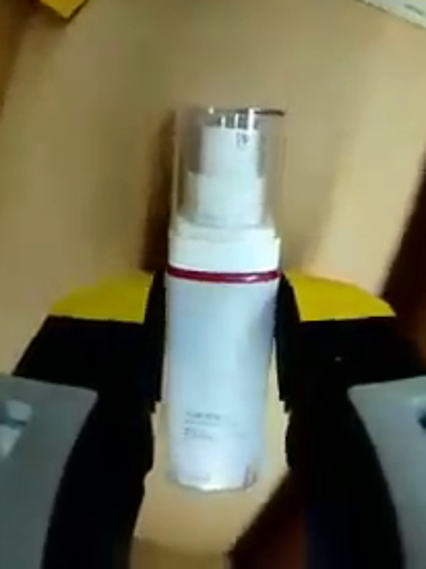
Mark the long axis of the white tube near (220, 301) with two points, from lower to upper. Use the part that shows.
(207, 489) and (229, 107)
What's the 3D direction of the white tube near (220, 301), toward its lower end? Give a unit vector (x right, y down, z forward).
(-0.04, 0.95, 0.30)
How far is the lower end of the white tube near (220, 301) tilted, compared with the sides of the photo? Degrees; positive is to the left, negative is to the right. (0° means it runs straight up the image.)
3
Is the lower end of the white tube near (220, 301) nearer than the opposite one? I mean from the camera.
no
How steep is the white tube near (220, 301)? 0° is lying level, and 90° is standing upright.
5 degrees
